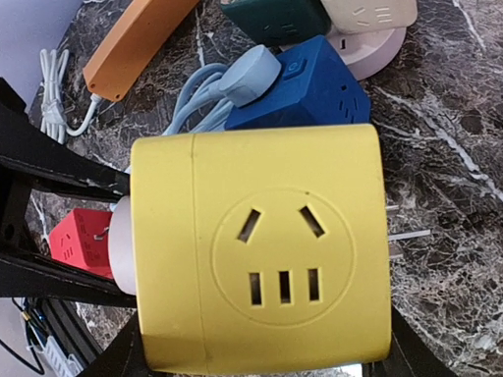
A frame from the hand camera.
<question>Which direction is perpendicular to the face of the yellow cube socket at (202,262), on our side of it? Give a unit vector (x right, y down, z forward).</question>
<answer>[-0.04, -0.08, -1.00]</answer>
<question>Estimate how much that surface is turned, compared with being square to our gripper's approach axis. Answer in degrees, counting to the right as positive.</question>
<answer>3</answer>
